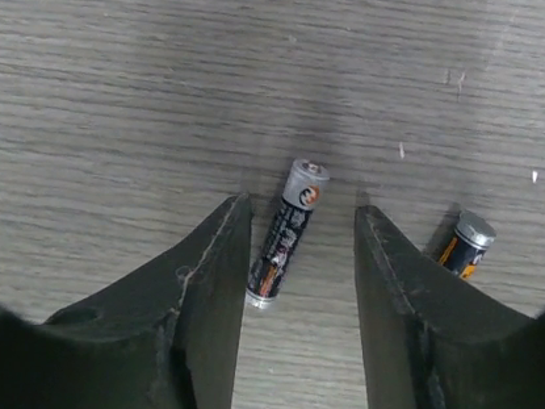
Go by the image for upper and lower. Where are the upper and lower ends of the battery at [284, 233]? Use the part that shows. [315, 163] and [253, 305]
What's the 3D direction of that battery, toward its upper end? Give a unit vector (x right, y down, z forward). (0.35, -0.83, -0.43)
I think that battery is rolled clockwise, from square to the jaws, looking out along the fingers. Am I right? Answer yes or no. yes
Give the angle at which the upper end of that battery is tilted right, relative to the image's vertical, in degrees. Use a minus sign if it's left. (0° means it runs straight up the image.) 24
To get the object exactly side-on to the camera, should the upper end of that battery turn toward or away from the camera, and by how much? turn it 28° away from the camera
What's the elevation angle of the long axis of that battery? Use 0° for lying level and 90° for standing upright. 0°
